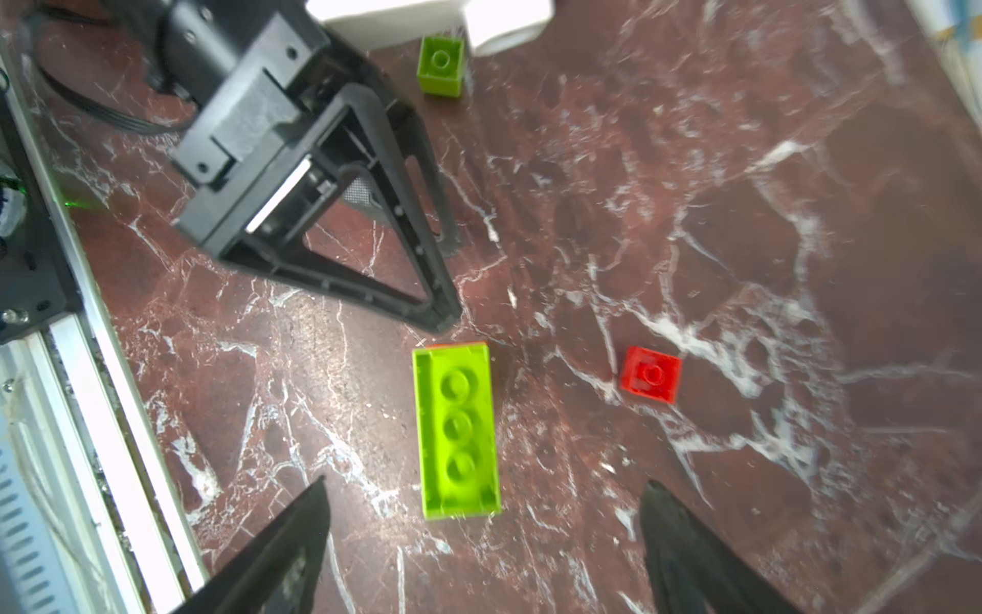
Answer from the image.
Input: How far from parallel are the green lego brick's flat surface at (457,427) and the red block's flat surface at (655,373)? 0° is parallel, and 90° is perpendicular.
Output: 11 deg.
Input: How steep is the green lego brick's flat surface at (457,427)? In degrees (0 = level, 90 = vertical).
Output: 1 deg.
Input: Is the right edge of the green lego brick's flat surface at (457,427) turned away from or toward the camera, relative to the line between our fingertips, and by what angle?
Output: 2 deg away.
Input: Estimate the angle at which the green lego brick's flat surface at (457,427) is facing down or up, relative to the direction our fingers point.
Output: 31 deg up.
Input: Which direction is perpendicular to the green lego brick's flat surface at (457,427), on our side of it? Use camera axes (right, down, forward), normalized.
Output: x=0.04, y=-0.05, z=-1.00
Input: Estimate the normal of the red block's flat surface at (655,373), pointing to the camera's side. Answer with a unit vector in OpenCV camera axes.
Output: x=-0.15, y=-0.09, z=-0.98
